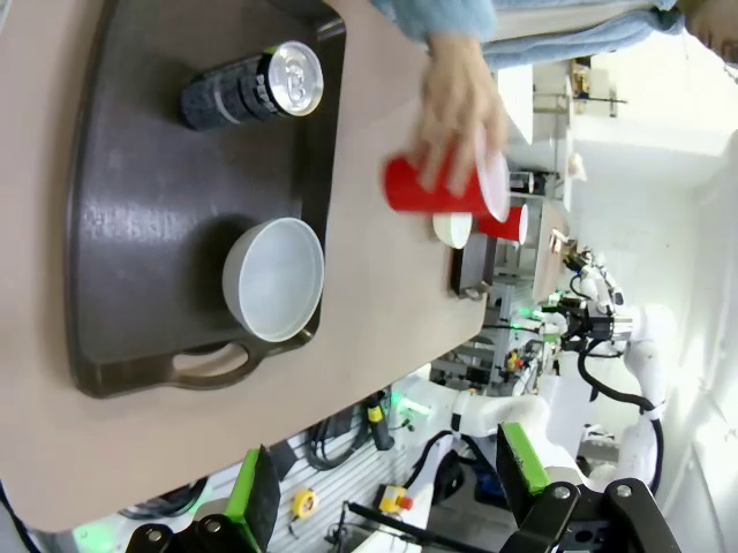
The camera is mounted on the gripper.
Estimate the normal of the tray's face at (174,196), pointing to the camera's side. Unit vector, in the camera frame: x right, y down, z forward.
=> [0.86, 0.14, -0.50]
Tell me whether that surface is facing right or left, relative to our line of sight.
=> right
